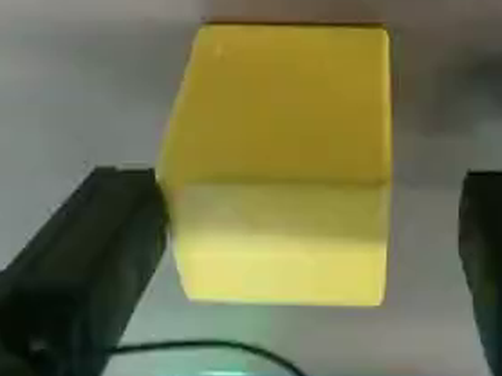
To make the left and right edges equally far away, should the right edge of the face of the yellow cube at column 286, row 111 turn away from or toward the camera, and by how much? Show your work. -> Normal (right, down, forward): x=-0.10, y=-0.63, z=-0.77
Result: turn it 5 deg away from the camera
